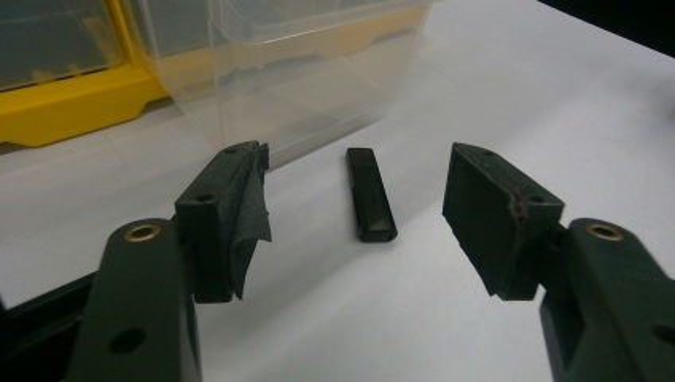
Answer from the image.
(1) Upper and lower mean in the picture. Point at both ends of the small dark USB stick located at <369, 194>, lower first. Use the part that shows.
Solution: <379, 243> and <358, 146>
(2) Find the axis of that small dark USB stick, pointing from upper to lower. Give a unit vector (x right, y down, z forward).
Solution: (0.11, 0.76, -0.65)
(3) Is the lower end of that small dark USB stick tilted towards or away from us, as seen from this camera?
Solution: Towards.
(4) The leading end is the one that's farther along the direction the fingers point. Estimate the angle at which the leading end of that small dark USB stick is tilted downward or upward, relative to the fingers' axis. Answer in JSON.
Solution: {"direction": "up", "degrees": 32}
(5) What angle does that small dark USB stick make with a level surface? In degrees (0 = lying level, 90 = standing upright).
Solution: 1°.
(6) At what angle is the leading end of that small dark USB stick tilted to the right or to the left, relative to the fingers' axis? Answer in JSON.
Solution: {"direction": "left", "degrees": 7}
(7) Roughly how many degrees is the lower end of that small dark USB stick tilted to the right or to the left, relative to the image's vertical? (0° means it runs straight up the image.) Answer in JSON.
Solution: {"direction": "right", "degrees": 12}
